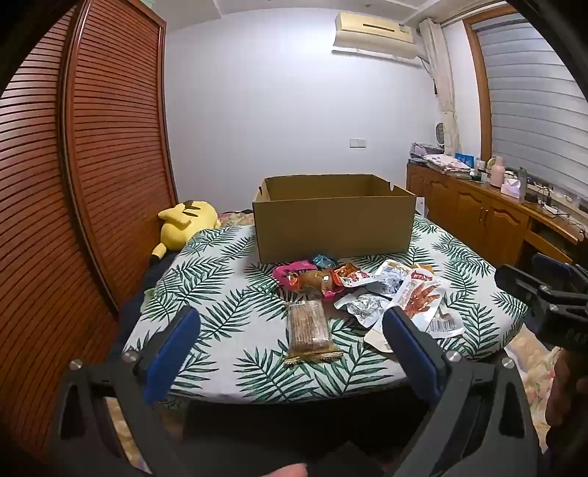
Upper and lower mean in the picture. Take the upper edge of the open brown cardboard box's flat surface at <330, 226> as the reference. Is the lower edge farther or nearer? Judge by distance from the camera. farther
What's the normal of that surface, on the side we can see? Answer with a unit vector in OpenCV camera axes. x=0.06, y=0.47, z=-0.88
